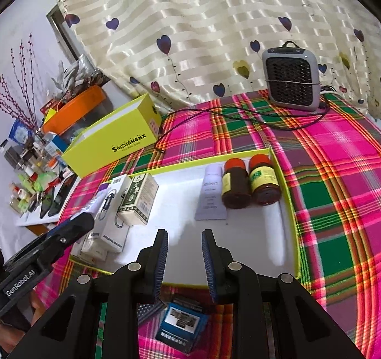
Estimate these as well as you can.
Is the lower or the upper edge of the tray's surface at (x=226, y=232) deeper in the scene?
Upper.
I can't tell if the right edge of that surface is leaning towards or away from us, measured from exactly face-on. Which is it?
Towards.
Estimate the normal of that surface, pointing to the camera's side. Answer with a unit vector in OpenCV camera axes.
x=-0.35, y=-0.65, z=-0.68
